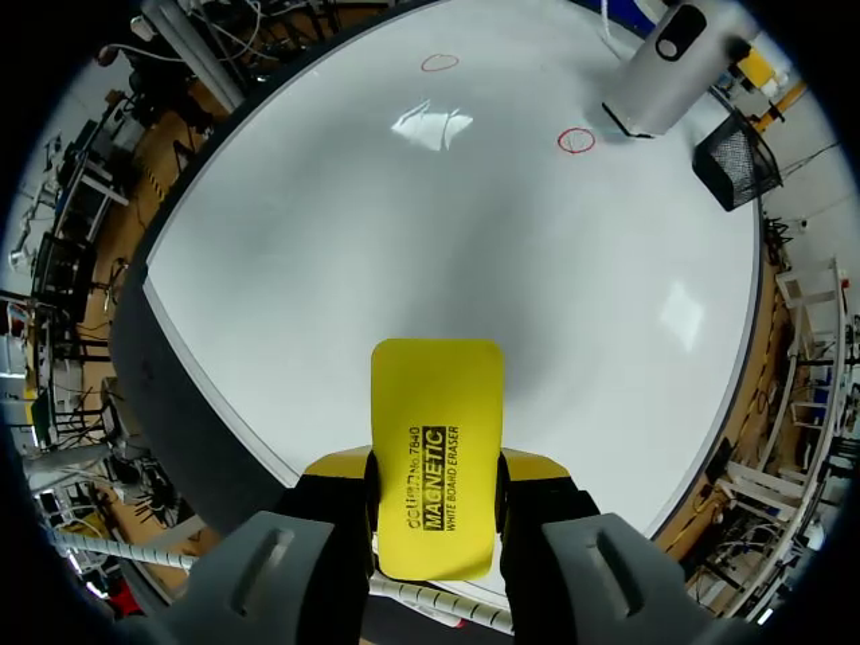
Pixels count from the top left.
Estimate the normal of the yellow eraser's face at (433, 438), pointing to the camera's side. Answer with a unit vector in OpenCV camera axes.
x=-0.01, y=-0.25, z=-0.97
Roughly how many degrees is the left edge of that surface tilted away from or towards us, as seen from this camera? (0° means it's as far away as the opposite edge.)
0°
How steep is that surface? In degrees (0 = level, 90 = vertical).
9°
